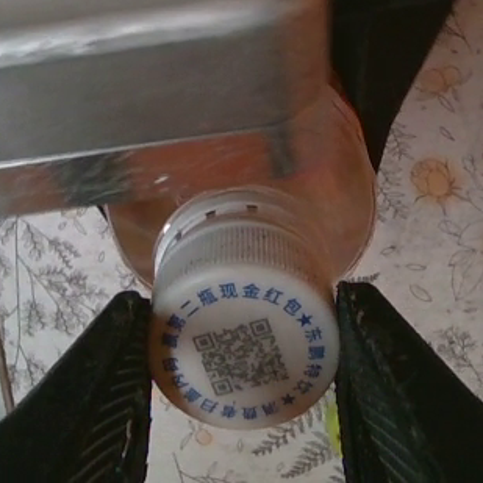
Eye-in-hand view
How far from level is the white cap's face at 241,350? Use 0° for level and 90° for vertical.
9°
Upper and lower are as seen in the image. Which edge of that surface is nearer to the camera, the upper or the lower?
the upper edge
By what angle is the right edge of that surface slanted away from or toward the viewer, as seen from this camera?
1° toward the viewer
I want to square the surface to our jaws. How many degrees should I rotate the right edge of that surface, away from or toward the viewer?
turn it 1° away from the viewer
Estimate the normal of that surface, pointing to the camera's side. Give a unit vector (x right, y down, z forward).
x=-0.01, y=0.51, z=-0.86
